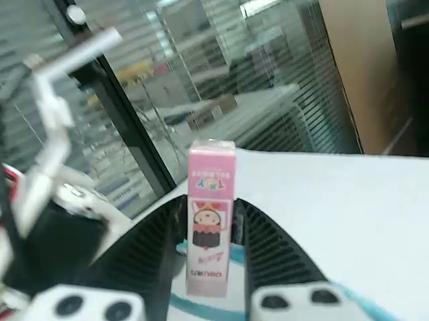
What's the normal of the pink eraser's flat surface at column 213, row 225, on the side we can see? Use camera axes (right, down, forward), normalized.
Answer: x=-0.10, y=0.30, z=-0.95
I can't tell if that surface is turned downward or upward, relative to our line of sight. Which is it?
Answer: down
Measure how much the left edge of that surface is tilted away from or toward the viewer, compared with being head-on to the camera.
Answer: 7 deg away
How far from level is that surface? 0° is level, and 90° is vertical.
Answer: 83 deg
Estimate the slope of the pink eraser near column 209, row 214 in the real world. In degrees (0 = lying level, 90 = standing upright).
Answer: 65 deg
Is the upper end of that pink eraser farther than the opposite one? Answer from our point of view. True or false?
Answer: false
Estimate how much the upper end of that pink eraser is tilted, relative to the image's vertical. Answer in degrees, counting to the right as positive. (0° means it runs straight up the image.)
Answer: 1
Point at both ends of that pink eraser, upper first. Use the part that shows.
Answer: column 210, row 140 and column 208, row 296
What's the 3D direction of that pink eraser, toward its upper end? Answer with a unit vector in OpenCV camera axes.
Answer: x=0.01, y=-0.95, z=-0.32
